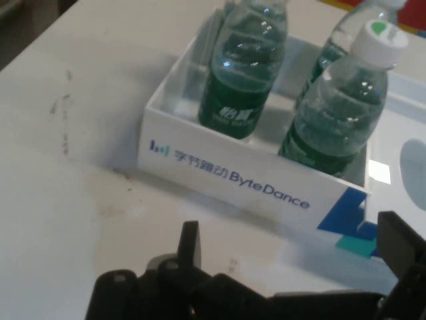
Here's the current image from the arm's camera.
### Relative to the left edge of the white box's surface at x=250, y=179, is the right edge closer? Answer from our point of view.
Yes

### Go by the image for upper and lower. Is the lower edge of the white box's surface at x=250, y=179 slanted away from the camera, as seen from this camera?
Yes

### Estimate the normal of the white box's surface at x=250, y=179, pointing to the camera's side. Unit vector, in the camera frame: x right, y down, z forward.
[-0.28, 0.67, -0.69]

